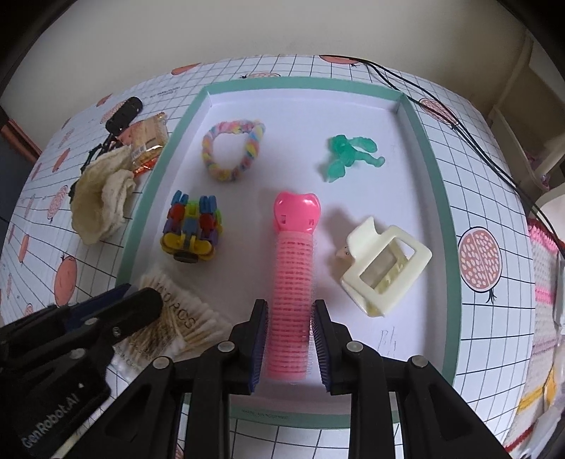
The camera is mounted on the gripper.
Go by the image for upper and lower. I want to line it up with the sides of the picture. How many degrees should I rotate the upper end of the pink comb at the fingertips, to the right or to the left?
turn it left by 4 deg

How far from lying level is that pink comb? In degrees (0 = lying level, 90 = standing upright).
4 deg

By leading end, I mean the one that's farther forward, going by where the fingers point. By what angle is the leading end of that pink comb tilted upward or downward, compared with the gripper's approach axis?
up by 61 deg

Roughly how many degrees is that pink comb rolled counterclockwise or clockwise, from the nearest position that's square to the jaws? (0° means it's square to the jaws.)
CW by 5 deg

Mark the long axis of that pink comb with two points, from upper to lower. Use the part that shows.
(299, 192) and (284, 380)

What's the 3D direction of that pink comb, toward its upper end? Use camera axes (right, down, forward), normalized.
(0.08, -0.94, 0.32)

